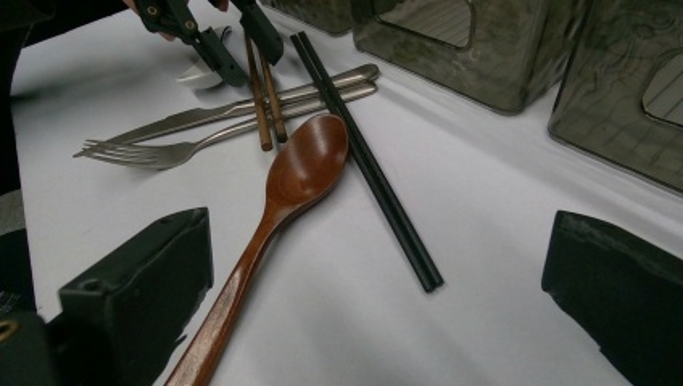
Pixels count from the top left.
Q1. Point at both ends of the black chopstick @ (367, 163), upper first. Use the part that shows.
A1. (297, 33) and (435, 289)

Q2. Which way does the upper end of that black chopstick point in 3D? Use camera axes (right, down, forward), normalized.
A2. (-0.31, -0.72, 0.62)

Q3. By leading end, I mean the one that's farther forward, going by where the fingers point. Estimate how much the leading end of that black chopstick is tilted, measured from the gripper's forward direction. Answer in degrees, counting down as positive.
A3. -31

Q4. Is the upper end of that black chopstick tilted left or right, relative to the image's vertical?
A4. Left

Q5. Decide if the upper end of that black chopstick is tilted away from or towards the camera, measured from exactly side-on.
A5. Away

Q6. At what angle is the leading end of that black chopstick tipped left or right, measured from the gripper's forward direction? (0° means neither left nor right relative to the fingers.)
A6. Left by 21 degrees

